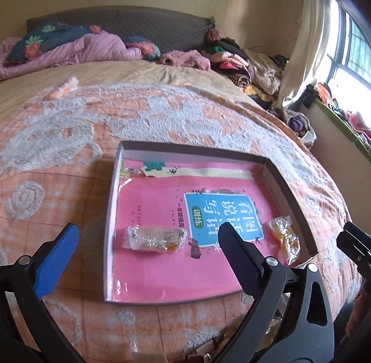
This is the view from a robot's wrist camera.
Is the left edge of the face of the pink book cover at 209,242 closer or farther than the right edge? Closer.
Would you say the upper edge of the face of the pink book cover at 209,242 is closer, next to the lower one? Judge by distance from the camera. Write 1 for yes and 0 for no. 0
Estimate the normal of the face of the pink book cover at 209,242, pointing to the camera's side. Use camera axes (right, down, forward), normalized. (0.26, -0.67, -0.69)
